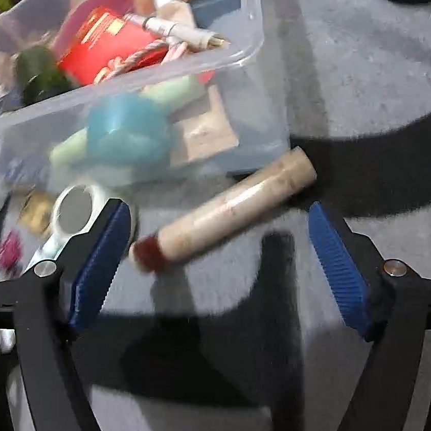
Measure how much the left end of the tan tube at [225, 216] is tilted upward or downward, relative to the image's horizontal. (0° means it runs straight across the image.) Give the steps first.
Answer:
Ends: left [135, 266]; right [311, 162]
Result: 31° downward
